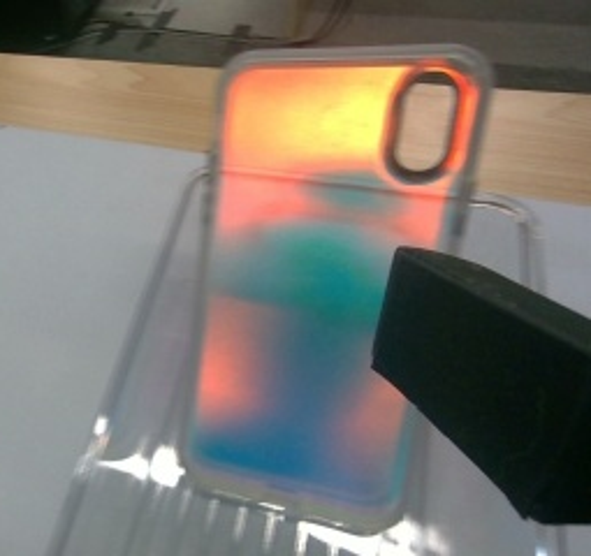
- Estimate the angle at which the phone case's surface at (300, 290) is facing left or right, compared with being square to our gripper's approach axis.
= left by 20°
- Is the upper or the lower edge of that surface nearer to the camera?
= upper
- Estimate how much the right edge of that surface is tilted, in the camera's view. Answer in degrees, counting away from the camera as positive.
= 2
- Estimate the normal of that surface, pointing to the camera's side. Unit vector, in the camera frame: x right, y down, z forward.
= x=0.03, y=0.13, z=-0.99
